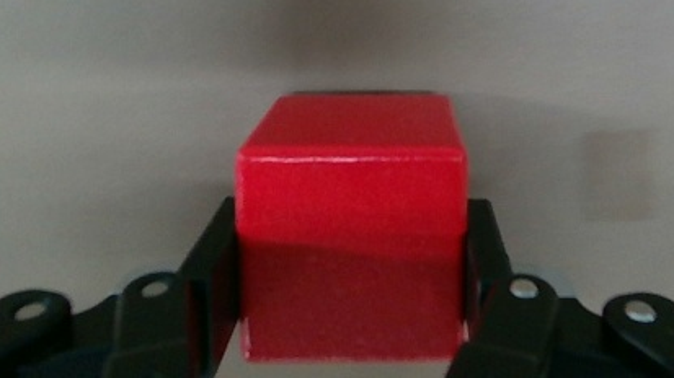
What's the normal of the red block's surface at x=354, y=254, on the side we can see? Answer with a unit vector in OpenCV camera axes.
x=-0.08, y=0.37, z=-0.93
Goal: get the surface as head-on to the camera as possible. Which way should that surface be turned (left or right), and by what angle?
turn it 3° right
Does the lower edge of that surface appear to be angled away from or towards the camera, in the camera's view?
away from the camera
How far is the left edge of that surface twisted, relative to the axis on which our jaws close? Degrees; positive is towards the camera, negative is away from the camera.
1
